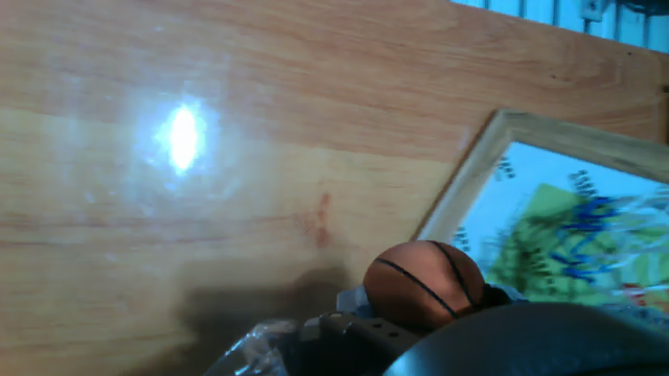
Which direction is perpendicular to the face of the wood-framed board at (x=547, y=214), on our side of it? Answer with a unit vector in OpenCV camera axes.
[-0.46, -0.47, -0.75]
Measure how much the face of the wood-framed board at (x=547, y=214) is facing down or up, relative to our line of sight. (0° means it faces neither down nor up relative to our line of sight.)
25° up.
